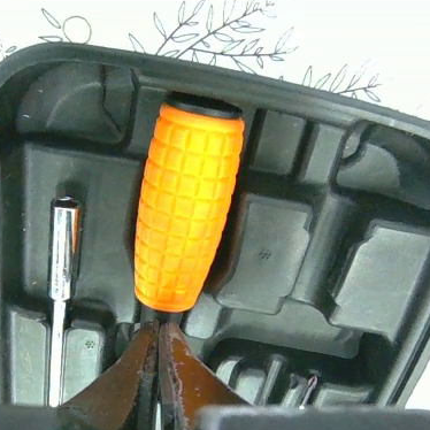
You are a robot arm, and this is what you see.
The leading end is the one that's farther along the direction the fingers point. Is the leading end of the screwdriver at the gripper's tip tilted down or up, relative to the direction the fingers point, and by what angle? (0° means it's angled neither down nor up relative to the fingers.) 67° up.
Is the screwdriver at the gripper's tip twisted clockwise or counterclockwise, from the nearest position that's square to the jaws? Clockwise.
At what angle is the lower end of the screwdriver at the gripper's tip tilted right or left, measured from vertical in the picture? 10° left.
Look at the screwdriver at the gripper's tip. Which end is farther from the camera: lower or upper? Lower.
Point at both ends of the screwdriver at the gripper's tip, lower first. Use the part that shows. (164,313) and (204,97)
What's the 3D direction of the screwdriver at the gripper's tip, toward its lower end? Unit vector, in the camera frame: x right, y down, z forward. [-0.20, 0.93, 0.32]
